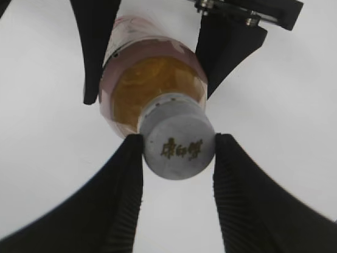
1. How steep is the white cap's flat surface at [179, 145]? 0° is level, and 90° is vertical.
6°
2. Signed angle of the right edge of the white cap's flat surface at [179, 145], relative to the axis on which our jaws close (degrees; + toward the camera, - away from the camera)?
-7
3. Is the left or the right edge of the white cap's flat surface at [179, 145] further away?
Right
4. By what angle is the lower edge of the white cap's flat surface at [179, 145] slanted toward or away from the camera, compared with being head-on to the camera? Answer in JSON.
{"direction": "away", "degrees": 24}
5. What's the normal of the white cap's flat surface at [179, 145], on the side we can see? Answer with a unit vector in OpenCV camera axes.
x=0.10, y=0.35, z=-0.93
